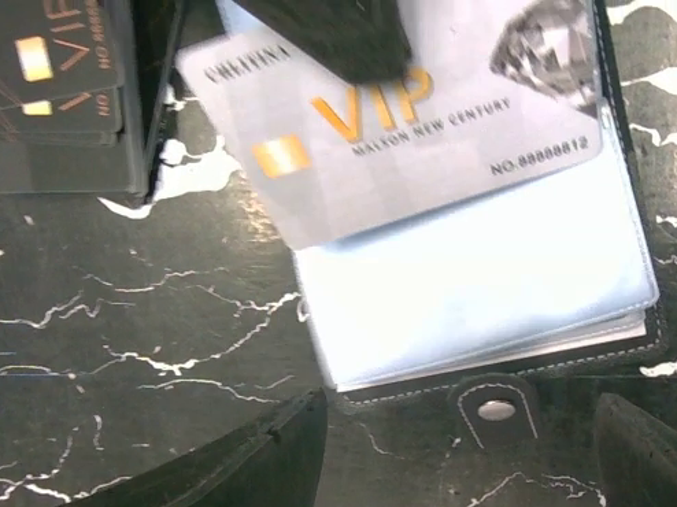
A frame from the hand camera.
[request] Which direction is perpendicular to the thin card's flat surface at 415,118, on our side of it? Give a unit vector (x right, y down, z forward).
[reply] x=-0.05, y=0.55, z=-0.83
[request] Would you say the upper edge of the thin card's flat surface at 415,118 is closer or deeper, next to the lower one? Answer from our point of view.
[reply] closer
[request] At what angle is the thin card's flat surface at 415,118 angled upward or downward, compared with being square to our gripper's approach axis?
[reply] 9 degrees up
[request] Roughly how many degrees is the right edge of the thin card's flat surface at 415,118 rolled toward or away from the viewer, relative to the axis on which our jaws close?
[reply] 7 degrees away
